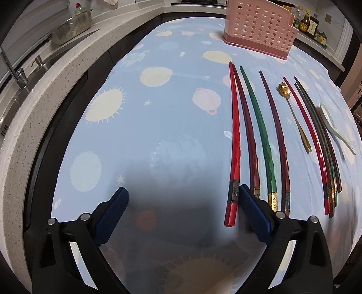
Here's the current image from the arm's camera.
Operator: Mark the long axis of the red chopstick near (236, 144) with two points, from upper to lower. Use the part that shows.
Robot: (230, 61) and (228, 227)
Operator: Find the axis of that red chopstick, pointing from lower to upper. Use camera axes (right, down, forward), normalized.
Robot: (0.19, -0.89, 0.42)
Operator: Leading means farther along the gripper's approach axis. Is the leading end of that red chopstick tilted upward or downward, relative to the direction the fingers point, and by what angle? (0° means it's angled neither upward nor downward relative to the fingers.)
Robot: 49° up
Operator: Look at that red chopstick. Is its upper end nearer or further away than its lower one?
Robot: further away
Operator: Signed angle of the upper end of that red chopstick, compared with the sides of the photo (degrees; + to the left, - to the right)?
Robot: -1
